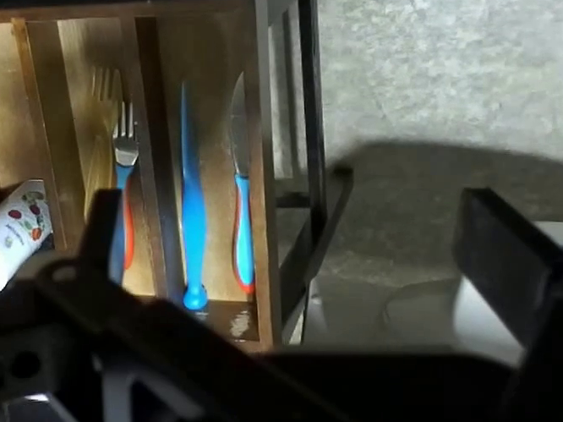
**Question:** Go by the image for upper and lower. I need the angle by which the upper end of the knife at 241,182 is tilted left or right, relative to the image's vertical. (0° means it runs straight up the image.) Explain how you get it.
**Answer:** Ends: upper 237,74; lower 245,293
Result: left by 2 degrees

